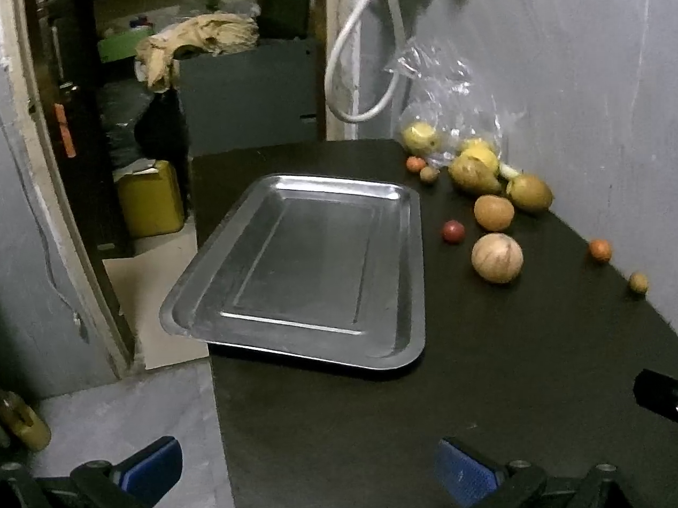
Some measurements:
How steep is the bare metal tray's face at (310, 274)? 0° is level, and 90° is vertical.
0 degrees
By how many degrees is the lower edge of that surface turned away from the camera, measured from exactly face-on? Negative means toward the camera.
-52
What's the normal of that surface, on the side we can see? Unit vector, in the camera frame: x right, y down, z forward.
(0.04, -0.82, -0.57)
